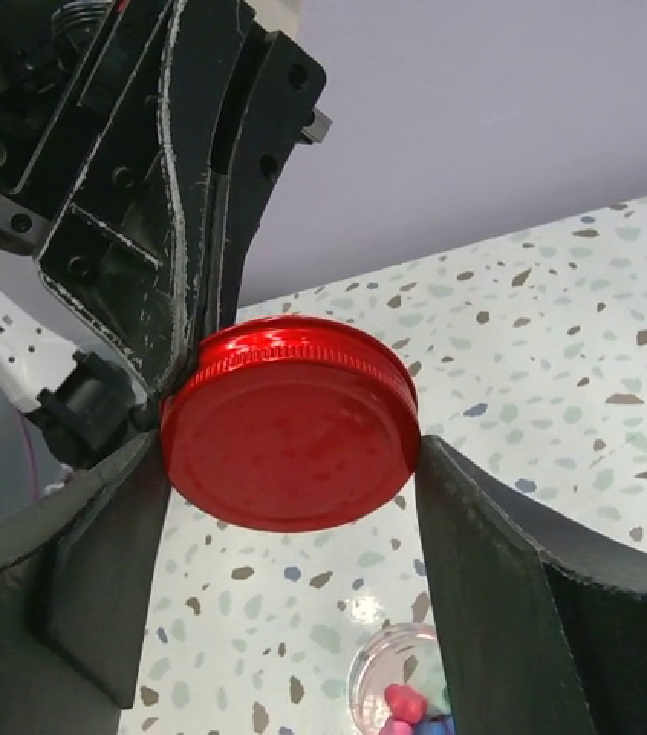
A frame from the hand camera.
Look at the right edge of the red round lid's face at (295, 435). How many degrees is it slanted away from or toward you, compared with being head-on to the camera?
1 degree away

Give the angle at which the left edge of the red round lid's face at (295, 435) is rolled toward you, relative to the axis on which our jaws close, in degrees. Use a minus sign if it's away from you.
1

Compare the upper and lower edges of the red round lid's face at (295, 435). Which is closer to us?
upper

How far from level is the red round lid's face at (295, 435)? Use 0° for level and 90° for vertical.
87 degrees

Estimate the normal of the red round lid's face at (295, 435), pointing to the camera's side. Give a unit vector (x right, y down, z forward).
x=0.04, y=0.63, z=-0.78

